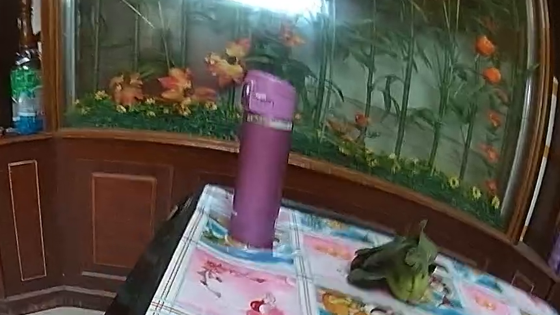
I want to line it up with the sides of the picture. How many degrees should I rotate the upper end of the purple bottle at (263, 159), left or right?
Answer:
turn it 7 degrees left
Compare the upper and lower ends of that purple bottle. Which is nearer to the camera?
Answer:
upper
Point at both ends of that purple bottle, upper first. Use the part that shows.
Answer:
(272, 73) and (249, 245)
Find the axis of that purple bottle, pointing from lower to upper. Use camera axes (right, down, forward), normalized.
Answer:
x=0.18, y=-0.96, z=-0.19
